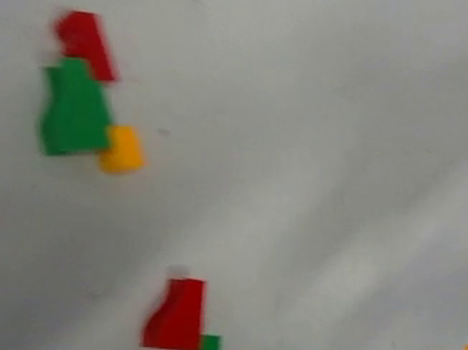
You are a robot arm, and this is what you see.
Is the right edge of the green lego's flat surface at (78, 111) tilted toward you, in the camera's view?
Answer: Nope
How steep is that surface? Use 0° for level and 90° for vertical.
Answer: 3°
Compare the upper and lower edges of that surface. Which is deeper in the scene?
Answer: Upper
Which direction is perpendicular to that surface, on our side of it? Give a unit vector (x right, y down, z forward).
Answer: [0.48, -0.16, -0.86]
